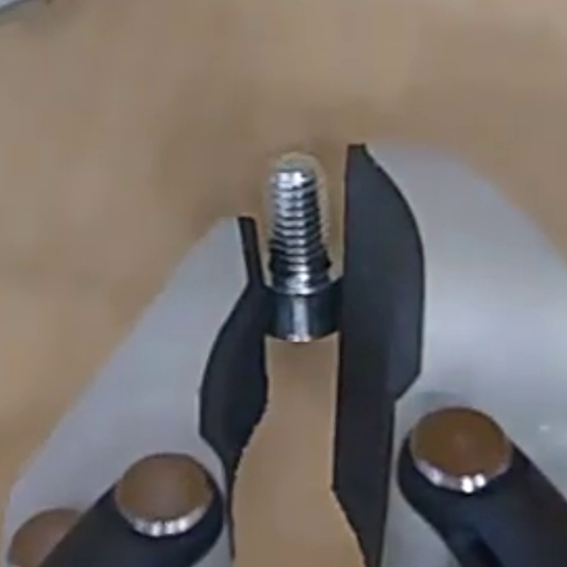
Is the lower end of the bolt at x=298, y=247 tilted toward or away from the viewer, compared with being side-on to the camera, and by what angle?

4 degrees toward.

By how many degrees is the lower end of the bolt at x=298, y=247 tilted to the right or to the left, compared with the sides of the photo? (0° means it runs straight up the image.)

4 degrees right.

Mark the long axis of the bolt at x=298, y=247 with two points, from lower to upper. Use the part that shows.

x=305, y=343 and x=291, y=153

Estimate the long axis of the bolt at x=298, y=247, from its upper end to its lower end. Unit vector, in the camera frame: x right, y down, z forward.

x=0.07, y=1.00, z=-0.04

